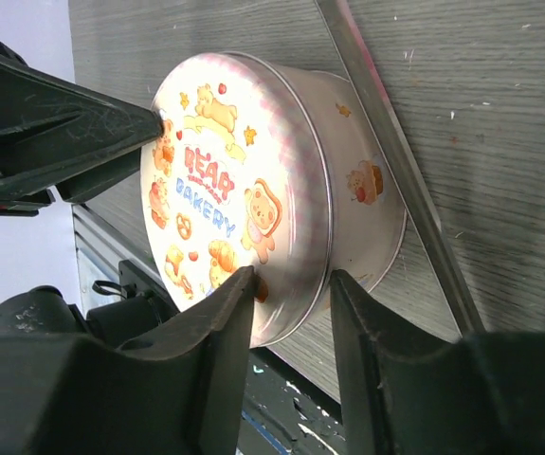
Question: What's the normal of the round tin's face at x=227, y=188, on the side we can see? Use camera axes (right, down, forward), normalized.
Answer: [-0.74, 0.12, -0.66]

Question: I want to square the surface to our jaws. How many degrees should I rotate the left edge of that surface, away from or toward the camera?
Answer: Turn it 44 deg toward the camera.

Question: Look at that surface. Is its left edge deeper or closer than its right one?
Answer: Deeper.

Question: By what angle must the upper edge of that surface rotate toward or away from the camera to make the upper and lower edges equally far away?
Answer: Turn it 6 deg away from the camera.

